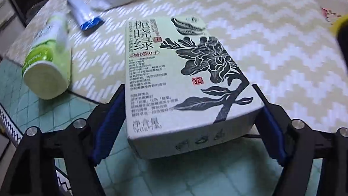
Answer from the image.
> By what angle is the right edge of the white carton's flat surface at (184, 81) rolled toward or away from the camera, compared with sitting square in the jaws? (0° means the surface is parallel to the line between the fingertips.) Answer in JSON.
{"direction": "none", "degrees": 0}
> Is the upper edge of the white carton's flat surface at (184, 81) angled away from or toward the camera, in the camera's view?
away
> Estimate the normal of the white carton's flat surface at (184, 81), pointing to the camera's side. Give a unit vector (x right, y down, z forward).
(-0.05, -0.59, -0.81)
